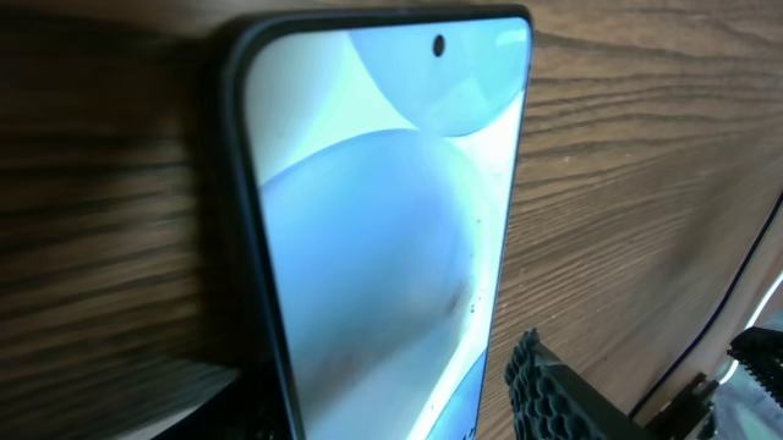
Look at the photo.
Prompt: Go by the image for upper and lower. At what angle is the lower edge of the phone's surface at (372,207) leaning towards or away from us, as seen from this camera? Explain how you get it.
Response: Normal (right, down, forward): (0.59, 0.35, -0.73)
Result: Away by 23 degrees

